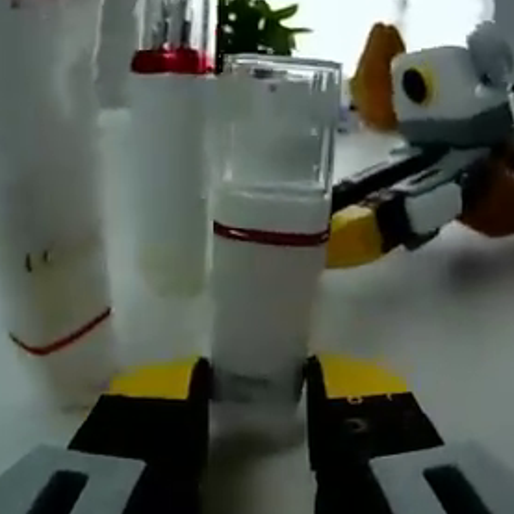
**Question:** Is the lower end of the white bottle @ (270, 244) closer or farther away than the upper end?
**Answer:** farther away

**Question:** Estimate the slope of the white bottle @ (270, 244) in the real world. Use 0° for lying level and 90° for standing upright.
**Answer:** 87 degrees

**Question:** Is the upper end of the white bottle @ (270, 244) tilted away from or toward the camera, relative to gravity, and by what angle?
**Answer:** away by 3 degrees

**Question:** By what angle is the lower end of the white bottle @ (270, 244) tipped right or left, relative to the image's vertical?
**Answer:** left by 4 degrees

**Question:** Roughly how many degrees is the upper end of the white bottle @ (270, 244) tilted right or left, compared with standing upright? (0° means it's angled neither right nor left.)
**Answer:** left by 1 degree

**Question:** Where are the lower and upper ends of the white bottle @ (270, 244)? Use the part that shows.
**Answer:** (256, 429) and (281, 56)

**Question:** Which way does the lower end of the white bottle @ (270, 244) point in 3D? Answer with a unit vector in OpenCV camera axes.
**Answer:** x=-0.05, y=0.92, z=0.39

